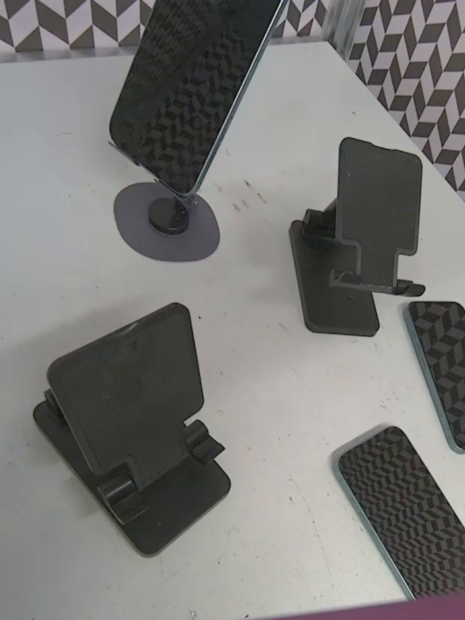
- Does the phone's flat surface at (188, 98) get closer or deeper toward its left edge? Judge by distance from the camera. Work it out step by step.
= Normal (right, down, forward): [-0.34, 0.12, -0.93]
Result: deeper
